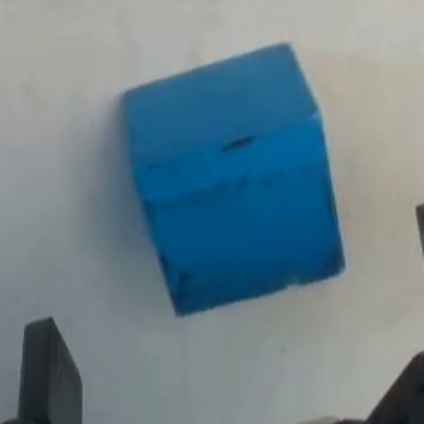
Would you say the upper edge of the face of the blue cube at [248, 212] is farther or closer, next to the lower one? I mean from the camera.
Closer
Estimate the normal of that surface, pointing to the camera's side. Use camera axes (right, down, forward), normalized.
[0.07, 0.46, -0.89]
